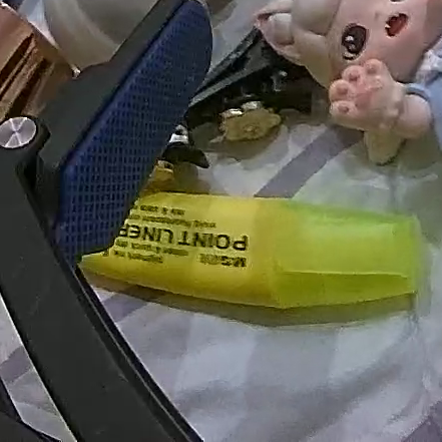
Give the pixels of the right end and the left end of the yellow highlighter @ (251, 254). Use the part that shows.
(423, 256) and (82, 230)
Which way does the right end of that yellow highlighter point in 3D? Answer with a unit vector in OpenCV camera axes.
x=0.89, y=0.03, z=-0.45
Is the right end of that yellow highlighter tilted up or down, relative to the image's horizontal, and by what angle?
4° down
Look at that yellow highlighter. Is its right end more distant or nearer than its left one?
nearer
